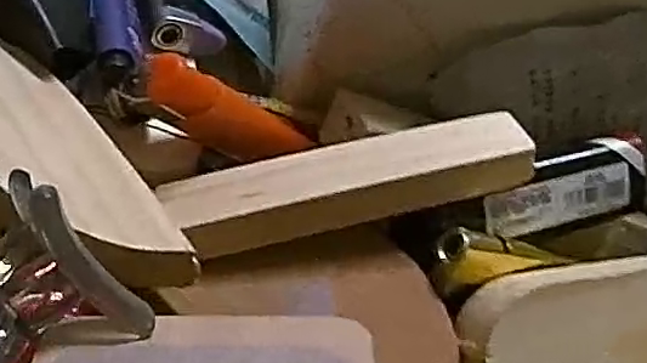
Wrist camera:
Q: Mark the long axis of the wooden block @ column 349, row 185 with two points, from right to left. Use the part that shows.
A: column 532, row 144 and column 165, row 228
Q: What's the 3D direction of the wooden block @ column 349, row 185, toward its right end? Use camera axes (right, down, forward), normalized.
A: x=0.96, y=-0.23, z=0.18
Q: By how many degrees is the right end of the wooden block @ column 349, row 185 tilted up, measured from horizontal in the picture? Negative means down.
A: 13
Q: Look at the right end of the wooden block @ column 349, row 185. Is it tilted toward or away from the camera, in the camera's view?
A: away from the camera
